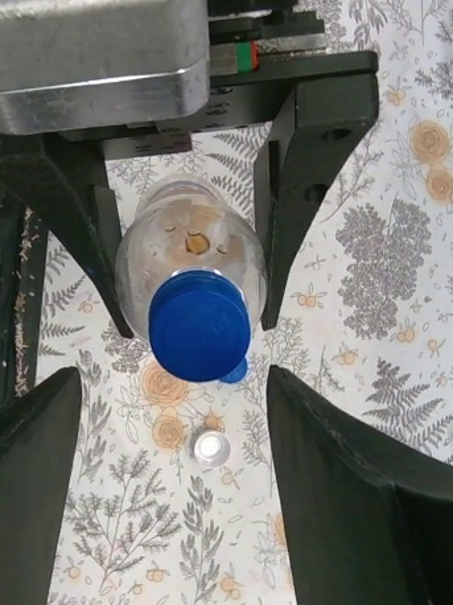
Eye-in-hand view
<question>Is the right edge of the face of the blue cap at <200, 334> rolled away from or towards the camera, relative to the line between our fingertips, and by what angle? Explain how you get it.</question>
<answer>Normal (right, down, forward): x=0.05, y=0.22, z=-0.97
Line between the fingertips: x=1.00, y=0.00, z=0.09
Result: 2 degrees towards the camera</answer>
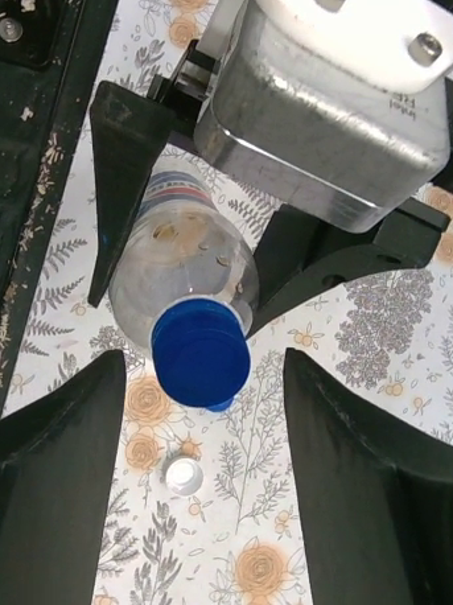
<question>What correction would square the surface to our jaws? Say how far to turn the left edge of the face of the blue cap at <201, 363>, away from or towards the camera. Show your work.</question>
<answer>Normal (right, down, forward): x=0.15, y=0.34, z=-0.93
Line between the fingertips: x=1.00, y=0.00, z=0.03
Result: Turn it 7 degrees away from the camera</answer>
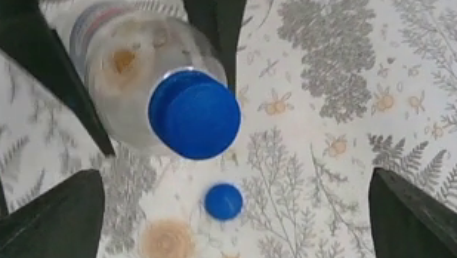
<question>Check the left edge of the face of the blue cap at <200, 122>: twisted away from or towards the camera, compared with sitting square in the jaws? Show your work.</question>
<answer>Normal (right, down, forward): x=0.32, y=0.24, z=-0.92
Line between the fingertips: x=1.00, y=0.00, z=-0.03
Result: Towards the camera</answer>
